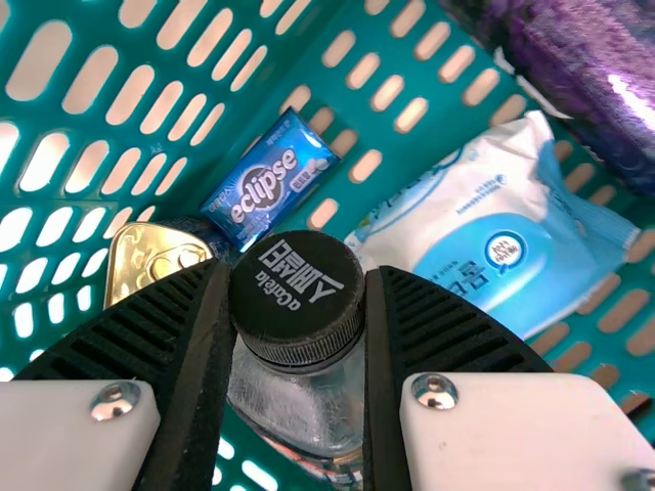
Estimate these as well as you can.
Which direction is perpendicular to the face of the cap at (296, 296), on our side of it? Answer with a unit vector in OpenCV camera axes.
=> x=-0.14, y=-0.61, z=-0.78
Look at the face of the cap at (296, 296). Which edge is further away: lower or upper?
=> Upper.
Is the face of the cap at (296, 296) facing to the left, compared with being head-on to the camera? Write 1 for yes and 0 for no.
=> 1
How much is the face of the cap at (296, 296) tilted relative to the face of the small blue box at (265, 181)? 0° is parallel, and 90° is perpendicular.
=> 51 degrees.
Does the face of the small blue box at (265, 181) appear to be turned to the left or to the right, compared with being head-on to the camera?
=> Left.
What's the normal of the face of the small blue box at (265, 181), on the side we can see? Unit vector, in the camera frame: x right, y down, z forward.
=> x=-0.12, y=0.23, z=-0.97
